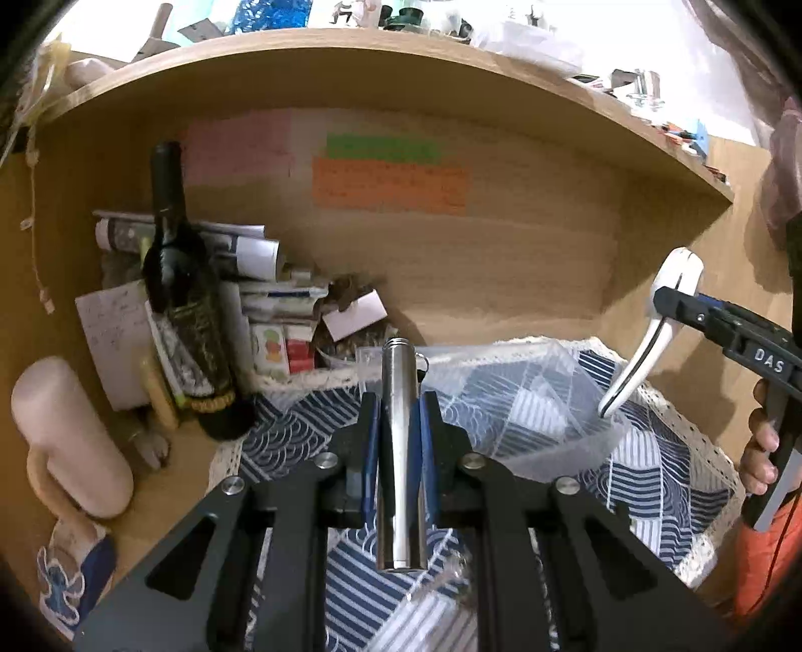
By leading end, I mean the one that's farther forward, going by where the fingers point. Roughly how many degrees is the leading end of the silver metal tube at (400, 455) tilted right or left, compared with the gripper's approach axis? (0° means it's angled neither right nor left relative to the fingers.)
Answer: 0°.
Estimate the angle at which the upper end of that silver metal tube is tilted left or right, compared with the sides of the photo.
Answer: 1° left.
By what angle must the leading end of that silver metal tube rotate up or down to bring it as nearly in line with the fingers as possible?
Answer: Turn it 27° down.
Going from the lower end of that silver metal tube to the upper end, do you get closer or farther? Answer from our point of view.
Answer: Farther.
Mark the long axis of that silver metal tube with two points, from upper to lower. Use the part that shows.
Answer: (399, 338) and (402, 571)
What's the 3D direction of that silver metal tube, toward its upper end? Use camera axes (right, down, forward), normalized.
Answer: x=-0.01, y=-0.68, z=0.73
